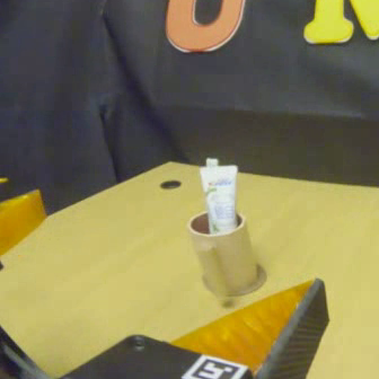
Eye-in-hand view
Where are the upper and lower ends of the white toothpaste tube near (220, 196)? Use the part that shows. (217, 159) and (225, 233)
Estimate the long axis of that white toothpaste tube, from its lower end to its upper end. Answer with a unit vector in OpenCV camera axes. [-0.07, -1.00, -0.04]
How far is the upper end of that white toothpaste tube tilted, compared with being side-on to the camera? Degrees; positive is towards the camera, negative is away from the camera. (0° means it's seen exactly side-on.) 4
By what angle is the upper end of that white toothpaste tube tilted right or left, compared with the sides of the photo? left by 6 deg
